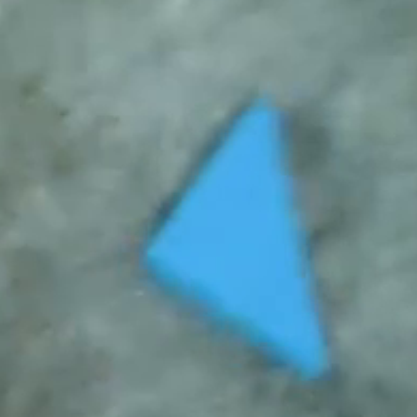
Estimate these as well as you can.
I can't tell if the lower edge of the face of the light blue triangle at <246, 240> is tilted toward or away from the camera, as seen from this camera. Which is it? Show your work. Normal (right, down, forward): [0.09, -0.31, -0.95]
Result: toward the camera
